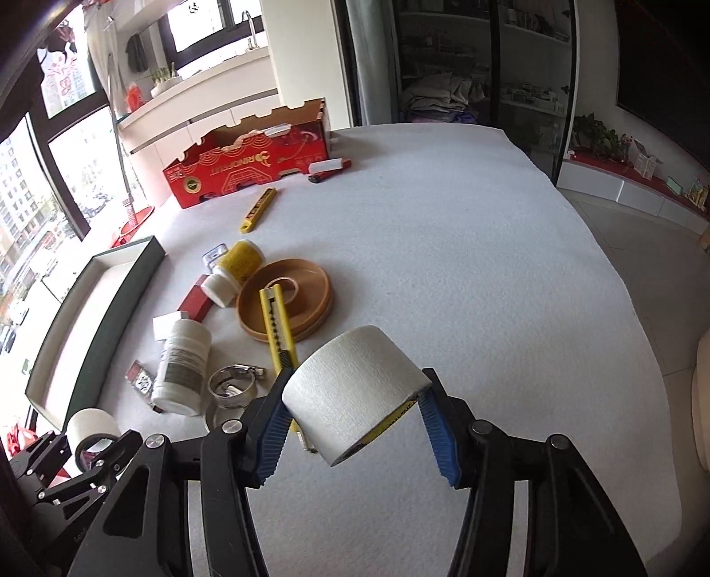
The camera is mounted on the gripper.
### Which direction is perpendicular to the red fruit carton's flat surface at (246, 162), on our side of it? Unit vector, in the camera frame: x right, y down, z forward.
(0.08, 0.76, -0.64)

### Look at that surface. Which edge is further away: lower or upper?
lower

